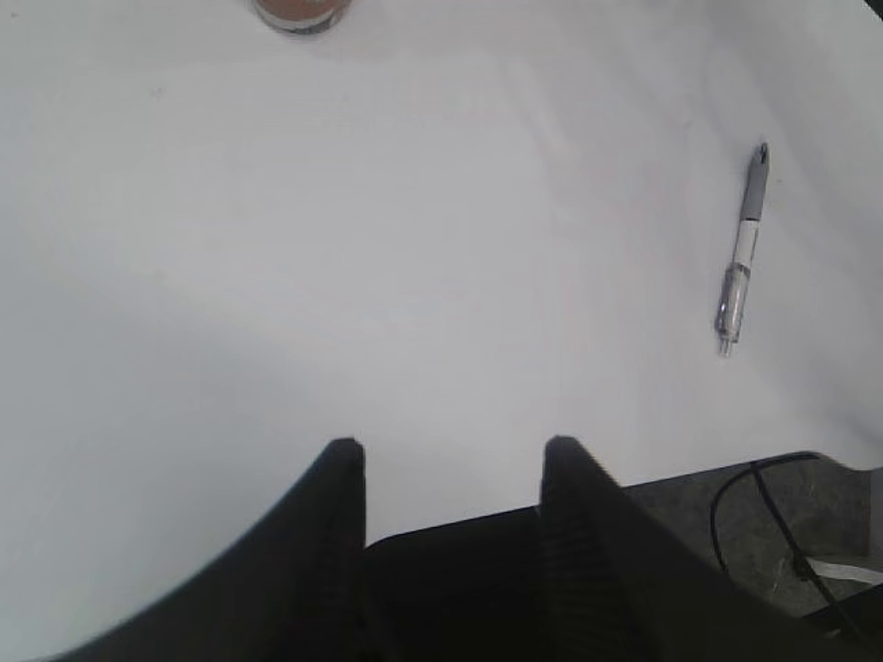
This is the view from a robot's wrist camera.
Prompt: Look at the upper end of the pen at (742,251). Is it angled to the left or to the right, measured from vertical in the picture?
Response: right

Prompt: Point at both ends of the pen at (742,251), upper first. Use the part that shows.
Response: (764,142) and (722,356)

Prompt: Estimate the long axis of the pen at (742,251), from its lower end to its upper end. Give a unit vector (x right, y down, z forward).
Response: x=0.21, y=-0.98, z=0.02

